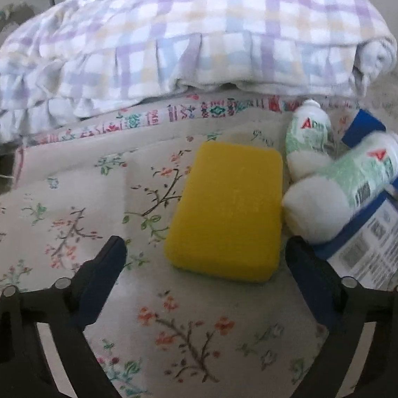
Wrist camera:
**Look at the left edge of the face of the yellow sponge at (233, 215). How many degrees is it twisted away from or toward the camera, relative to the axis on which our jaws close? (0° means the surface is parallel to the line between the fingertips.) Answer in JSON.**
{"direction": "away", "degrees": 1}

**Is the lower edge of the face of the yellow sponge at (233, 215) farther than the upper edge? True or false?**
false

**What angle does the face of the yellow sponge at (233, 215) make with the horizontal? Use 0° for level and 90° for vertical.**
1 degree

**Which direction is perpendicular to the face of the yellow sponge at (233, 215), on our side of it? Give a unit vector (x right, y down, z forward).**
(-0.04, -0.56, -0.83)

